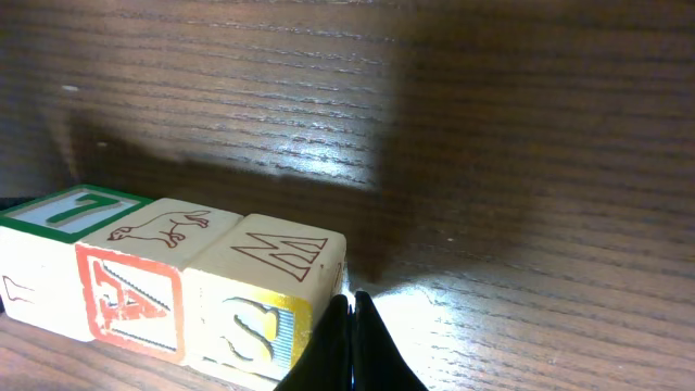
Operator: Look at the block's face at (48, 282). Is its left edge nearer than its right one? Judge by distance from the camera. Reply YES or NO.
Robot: NO
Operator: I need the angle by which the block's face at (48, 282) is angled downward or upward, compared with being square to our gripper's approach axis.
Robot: 7 deg upward.
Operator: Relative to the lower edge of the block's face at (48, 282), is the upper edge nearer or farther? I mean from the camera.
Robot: Nearer.
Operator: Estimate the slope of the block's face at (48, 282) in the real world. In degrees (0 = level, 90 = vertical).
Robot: 3 deg.
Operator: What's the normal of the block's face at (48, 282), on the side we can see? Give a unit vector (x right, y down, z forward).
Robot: (-0.25, 0.29, -0.92)
